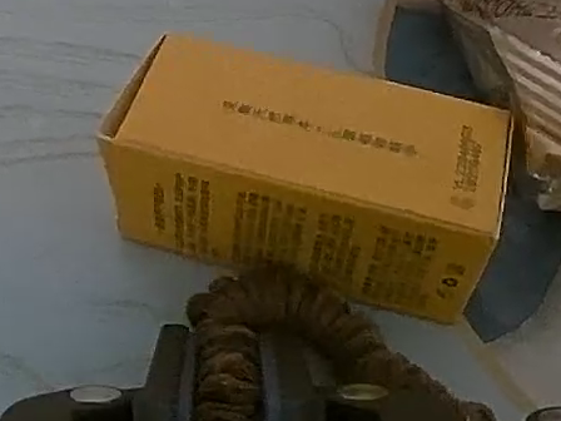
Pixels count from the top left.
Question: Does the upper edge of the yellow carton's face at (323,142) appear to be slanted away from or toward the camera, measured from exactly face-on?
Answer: away

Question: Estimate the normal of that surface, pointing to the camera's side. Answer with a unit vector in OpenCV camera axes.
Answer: x=0.07, y=-0.55, z=-0.83

